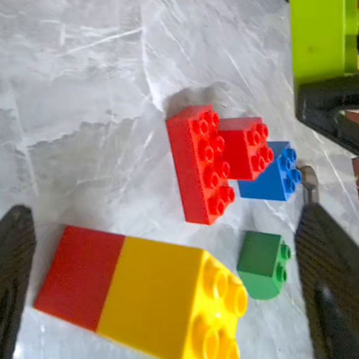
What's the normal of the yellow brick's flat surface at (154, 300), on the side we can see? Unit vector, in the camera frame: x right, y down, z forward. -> (-0.52, -0.41, -0.75)
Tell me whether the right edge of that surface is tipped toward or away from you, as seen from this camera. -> Toward.
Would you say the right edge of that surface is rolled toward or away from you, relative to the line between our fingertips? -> Toward.
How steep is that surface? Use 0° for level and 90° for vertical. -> 90°.
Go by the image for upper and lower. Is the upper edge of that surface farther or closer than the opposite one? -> Farther.
